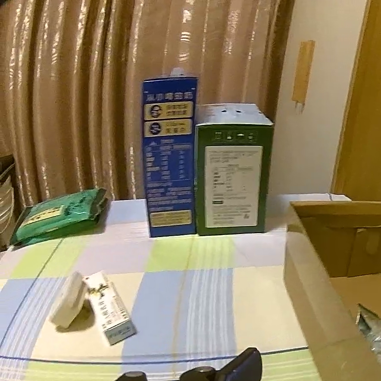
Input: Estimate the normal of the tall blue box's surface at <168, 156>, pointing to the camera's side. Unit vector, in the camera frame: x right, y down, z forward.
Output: [-0.04, 0.37, -0.93]
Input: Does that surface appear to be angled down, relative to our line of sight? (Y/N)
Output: Y
